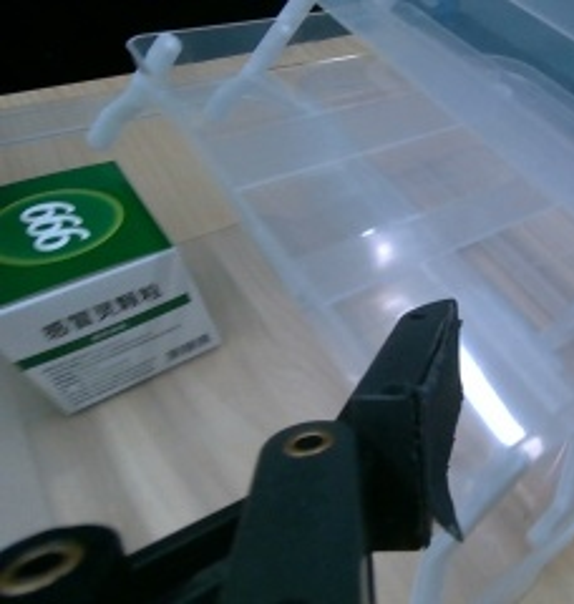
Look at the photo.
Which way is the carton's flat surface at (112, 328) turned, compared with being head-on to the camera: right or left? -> right
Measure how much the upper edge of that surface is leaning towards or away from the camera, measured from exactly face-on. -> towards the camera by 42°
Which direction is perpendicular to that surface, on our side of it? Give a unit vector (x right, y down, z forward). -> [0.39, 0.62, -0.68]
